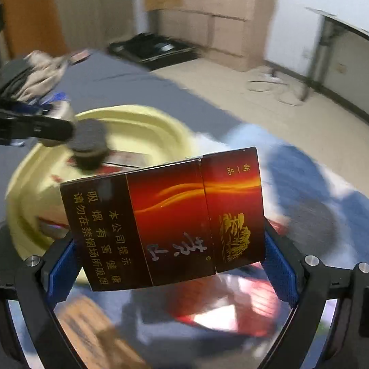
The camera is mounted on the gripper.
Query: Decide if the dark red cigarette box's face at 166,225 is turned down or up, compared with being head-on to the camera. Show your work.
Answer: Normal (right, down, forward): [0.10, 0.16, -0.98]
Result: down
